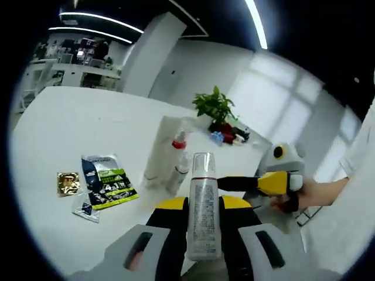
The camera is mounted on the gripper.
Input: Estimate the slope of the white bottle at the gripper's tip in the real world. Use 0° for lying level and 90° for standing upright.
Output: 23 degrees
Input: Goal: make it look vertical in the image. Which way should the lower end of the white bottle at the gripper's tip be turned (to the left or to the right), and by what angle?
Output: Turn it right by 2 degrees
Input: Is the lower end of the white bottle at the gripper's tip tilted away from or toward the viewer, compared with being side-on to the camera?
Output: Toward
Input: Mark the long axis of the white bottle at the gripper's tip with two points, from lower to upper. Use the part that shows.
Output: (201,261) and (204,153)
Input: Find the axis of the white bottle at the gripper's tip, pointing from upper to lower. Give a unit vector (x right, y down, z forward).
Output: [-0.10, 0.72, -0.69]
